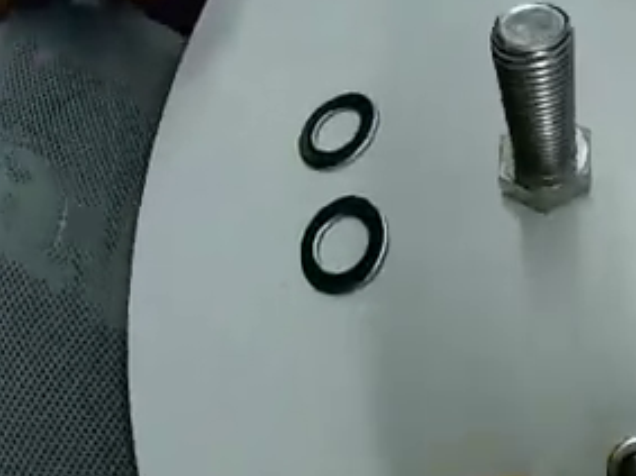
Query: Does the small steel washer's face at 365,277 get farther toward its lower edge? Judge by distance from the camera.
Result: No.
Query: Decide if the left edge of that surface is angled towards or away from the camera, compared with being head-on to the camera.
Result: Away from the camera.
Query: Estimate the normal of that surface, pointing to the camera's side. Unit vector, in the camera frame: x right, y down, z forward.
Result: x=-0.53, y=-0.38, z=-0.76
